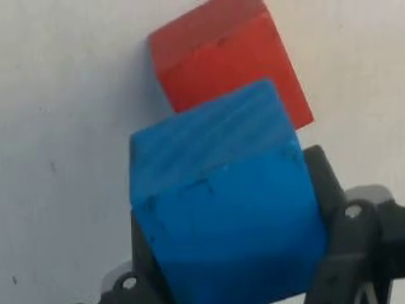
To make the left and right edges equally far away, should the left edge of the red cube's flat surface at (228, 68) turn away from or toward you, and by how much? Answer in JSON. {"turn": "away", "degrees": 6}
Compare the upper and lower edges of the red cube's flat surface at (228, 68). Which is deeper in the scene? The lower edge.
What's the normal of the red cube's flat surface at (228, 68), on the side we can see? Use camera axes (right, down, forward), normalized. (0.07, 0.36, -0.93)
